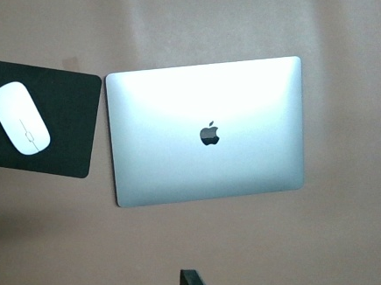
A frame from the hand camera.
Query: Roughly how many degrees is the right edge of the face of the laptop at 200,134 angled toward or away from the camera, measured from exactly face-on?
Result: 17 degrees away
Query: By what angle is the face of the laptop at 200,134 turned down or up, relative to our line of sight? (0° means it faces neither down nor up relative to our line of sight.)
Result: 5 degrees down
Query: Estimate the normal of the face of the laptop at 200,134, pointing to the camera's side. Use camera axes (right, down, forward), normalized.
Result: (0.27, 0.11, -0.96)
